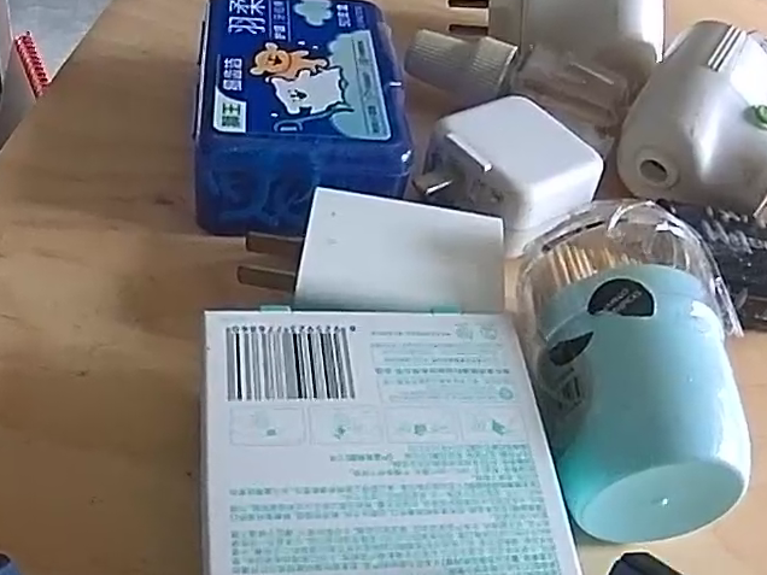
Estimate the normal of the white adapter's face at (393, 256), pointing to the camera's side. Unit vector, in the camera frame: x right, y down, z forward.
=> (0.16, -0.70, -0.70)
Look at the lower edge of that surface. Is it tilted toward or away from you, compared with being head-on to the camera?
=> Toward.
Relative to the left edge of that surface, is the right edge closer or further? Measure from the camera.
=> Further.
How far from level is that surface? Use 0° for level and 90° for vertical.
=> 2°.
